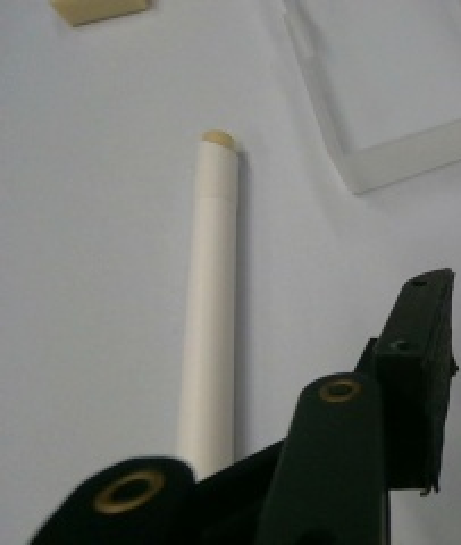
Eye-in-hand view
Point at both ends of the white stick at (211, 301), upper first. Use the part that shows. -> (218, 132) and (204, 477)
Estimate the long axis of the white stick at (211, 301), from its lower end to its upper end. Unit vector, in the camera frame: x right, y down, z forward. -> (0.02, -0.89, 0.46)
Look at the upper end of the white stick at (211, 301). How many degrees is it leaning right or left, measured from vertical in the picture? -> 2° right.
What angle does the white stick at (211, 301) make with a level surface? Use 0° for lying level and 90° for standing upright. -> 1°.
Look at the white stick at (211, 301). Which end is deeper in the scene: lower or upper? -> Upper.
